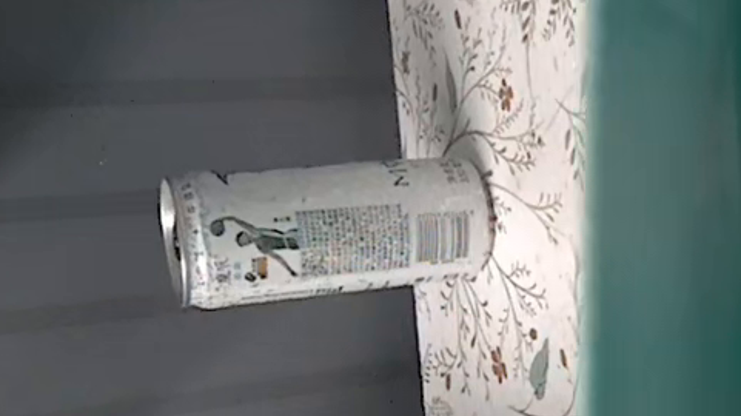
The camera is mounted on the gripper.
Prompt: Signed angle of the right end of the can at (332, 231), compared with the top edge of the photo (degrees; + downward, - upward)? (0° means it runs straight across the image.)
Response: -5

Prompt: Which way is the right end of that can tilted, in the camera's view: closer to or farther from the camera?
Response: farther

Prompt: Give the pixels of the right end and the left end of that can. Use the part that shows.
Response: (490, 218) and (162, 245)

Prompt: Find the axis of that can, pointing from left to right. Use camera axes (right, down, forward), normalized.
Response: (0.95, -0.08, 0.30)

